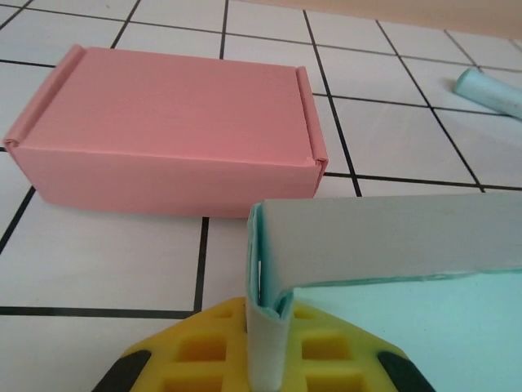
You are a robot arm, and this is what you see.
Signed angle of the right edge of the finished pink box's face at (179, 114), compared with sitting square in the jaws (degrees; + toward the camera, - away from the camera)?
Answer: -7
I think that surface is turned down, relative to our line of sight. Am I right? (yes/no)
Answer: No.
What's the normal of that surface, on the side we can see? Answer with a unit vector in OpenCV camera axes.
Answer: (0.13, -0.64, -0.76)
